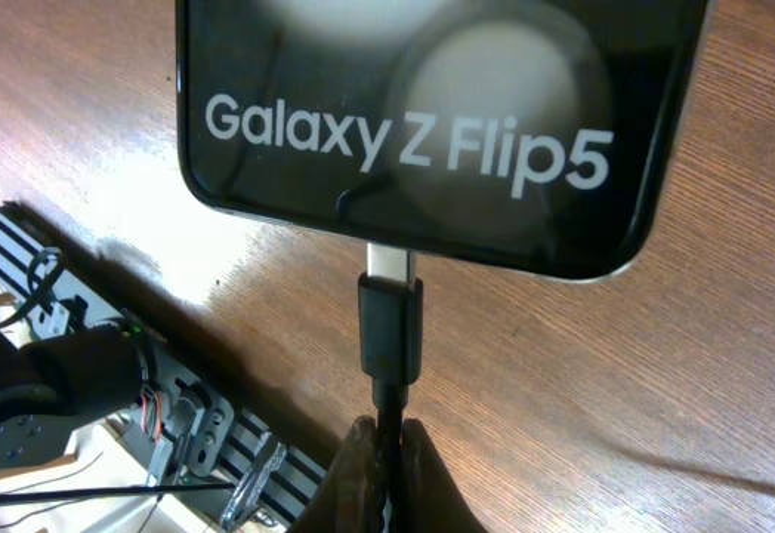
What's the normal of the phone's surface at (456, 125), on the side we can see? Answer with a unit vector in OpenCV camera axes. [-0.35, 0.24, -0.90]
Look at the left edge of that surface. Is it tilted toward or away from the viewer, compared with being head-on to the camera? away from the viewer
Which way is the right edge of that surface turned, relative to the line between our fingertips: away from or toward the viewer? toward the viewer
